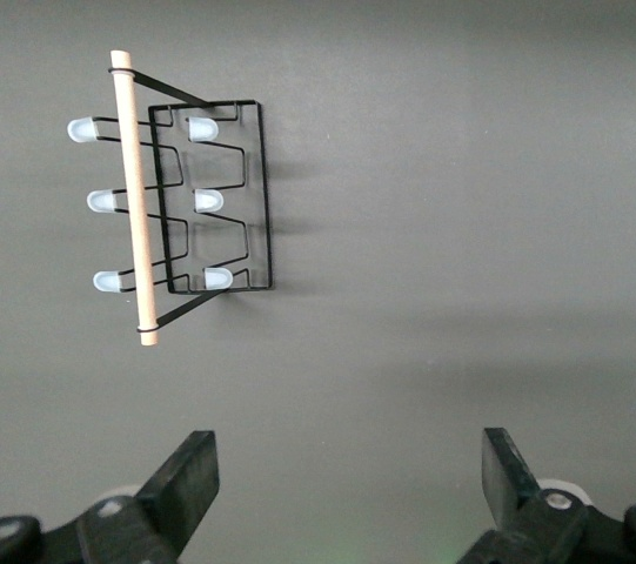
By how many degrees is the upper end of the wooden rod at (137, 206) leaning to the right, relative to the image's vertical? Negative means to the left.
-5
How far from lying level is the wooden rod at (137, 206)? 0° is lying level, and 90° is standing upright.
2°
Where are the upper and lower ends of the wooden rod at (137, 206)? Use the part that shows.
(122, 50) and (151, 345)
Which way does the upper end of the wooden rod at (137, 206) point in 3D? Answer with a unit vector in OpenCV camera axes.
[-0.04, -0.99, -0.15]
